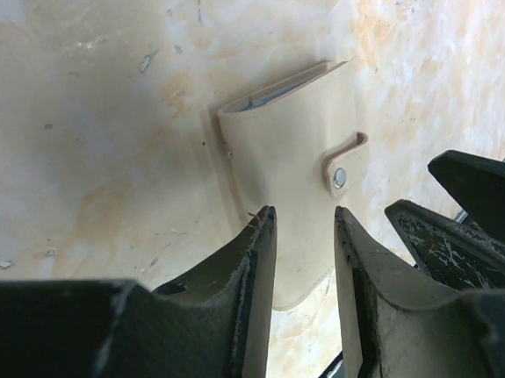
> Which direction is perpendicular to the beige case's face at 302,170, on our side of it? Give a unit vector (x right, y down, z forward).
x=0.64, y=0.28, z=-0.72
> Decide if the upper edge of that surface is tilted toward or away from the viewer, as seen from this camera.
Toward the viewer
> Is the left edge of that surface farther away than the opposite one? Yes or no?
No
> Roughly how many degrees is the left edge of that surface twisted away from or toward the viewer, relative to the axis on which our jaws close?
47 degrees toward the viewer
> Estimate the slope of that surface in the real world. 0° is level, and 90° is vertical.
2 degrees
